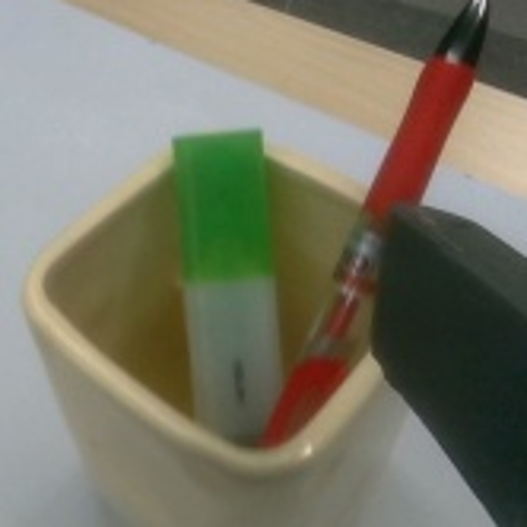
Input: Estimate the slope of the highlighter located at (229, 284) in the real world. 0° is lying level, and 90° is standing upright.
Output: 46°
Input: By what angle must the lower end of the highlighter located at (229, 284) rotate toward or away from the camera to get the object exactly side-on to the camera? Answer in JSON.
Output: {"turn": "toward", "degrees": 11}
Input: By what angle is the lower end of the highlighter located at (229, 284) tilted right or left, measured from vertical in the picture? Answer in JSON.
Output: {"direction": "right", "degrees": 4}
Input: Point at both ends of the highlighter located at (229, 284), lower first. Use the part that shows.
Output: (240, 443) and (217, 134)
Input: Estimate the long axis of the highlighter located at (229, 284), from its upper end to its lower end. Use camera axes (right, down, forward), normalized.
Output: (0.06, 0.99, 0.15)
